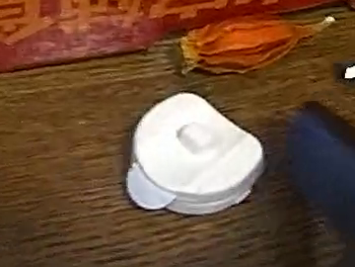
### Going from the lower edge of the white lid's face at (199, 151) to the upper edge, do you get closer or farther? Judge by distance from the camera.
Farther

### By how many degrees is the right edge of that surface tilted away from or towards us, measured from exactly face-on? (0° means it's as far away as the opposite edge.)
Away by 12 deg

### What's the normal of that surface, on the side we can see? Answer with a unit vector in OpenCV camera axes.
(0.16, -0.54, -0.83)

